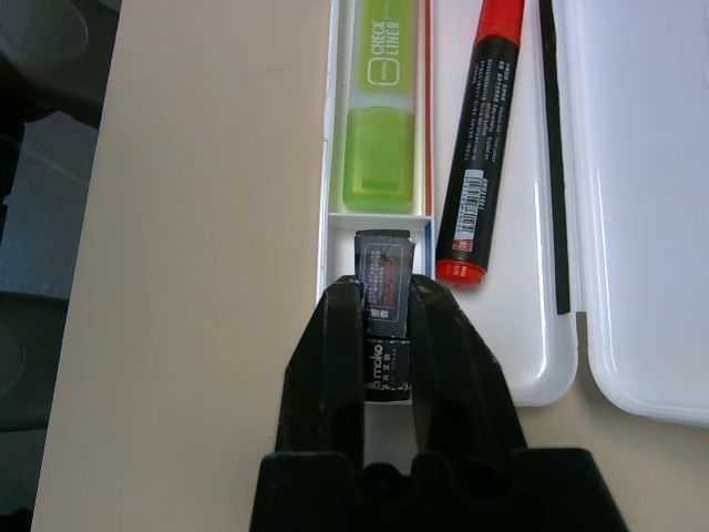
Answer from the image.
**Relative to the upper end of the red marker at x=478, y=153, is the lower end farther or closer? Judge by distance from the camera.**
closer

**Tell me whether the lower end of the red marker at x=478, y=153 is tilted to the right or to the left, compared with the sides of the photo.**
left

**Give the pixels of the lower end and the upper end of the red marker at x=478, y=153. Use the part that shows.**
x=460, y=284 and x=500, y=0

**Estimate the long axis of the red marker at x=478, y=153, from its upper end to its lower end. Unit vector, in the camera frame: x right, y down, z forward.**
[-0.19, 0.96, -0.20]

